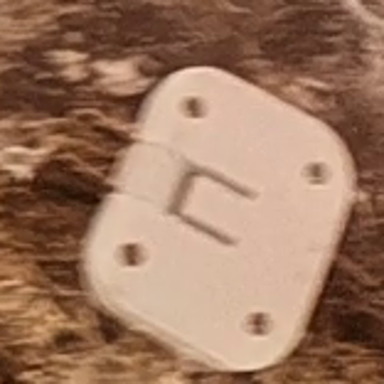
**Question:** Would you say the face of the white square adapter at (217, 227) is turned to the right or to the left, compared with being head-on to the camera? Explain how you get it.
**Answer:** Normal (right, down, forward): x=0.24, y=-0.23, z=-0.94
Result: to the right

